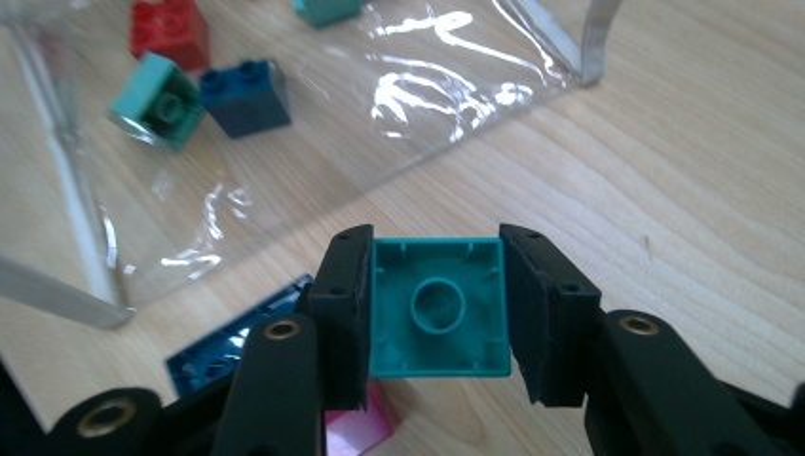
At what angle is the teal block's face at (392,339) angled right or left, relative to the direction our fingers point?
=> 1° left
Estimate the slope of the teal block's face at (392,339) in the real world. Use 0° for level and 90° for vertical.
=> 6°
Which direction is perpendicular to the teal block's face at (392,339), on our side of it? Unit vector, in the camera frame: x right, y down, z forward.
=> (0.00, -0.28, -0.96)
